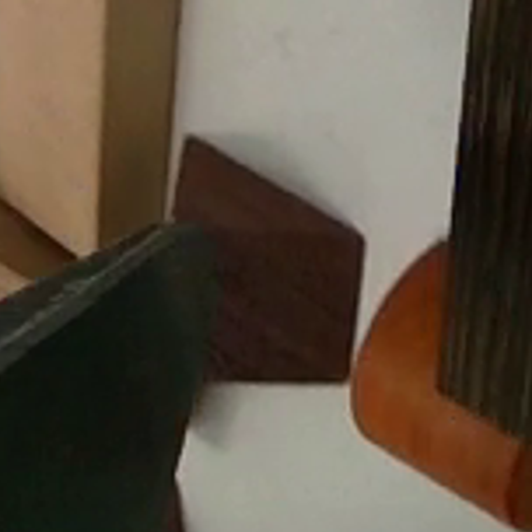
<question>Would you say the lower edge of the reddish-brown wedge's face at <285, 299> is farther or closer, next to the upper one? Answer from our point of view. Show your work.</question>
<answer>Normal (right, down, forward): x=-0.05, y=0.56, z=-0.83
Result: Farther</answer>
